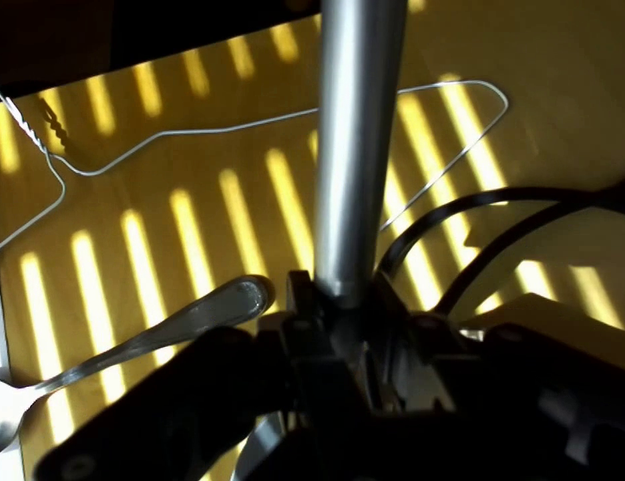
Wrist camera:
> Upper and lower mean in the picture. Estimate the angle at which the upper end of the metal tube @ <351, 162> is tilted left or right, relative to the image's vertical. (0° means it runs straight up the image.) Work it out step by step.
Ends: upper <365, 0>; lower <338, 307>
Result: 5 deg right.
